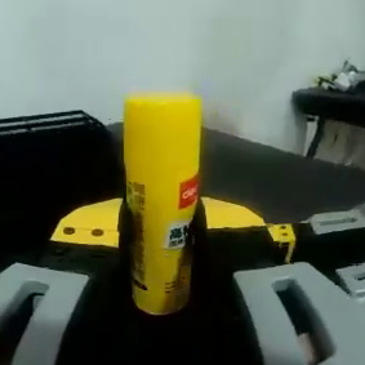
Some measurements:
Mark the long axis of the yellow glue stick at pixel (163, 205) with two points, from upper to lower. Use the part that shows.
(165, 94) and (159, 314)
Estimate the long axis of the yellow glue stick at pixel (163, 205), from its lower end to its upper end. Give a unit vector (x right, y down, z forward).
x=0.03, y=-0.91, z=-0.40
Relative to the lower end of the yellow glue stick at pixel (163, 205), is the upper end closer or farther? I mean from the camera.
closer
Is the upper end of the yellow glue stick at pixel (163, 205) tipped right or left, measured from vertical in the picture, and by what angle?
1 degree right
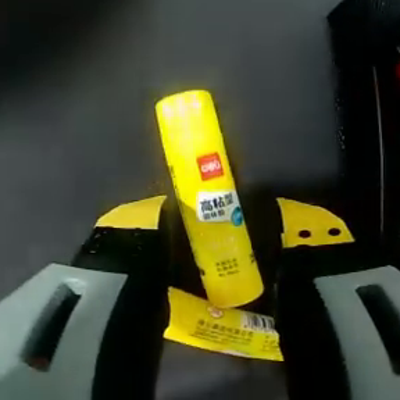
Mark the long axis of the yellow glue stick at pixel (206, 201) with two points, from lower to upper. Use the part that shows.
(240, 305) and (178, 93)
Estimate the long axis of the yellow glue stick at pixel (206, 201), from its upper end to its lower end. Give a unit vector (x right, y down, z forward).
x=0.26, y=0.96, z=0.14
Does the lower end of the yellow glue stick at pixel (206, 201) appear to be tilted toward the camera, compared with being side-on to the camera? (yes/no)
no
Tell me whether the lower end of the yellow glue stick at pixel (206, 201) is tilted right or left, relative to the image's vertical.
right
